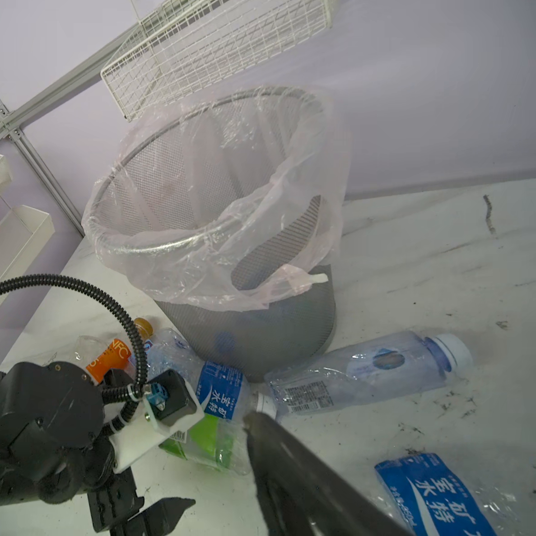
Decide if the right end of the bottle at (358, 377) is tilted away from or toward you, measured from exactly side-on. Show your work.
Ends: right (467, 348); left (273, 399)
Axis, left to right (right, down, forward): [0.91, -0.41, 0.10]
Result: Away from me
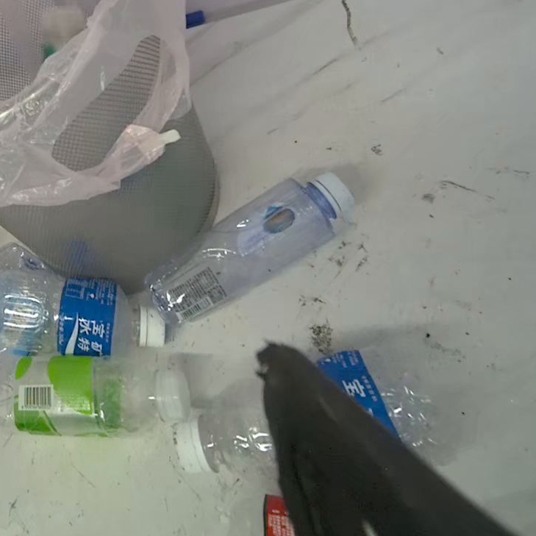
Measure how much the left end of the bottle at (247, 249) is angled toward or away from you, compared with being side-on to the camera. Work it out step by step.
Ends: left (157, 308); right (344, 184)
Axis, right to left (right, down, forward): [-0.82, 0.56, -0.13]
Result: 7° toward me
